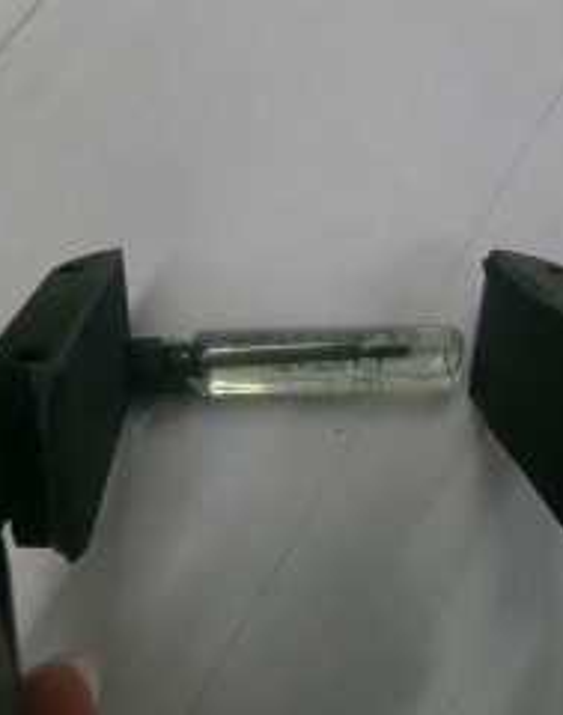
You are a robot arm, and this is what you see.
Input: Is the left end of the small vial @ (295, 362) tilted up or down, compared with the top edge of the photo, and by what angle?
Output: 1° down.
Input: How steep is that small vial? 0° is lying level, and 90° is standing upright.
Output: 3°.
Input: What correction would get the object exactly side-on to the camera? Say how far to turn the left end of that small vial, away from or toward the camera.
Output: Turn it 2° away from the camera.
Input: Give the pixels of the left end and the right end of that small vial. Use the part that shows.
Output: (132, 365) and (463, 358)
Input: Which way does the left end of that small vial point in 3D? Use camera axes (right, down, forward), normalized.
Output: (-1.00, 0.02, -0.01)
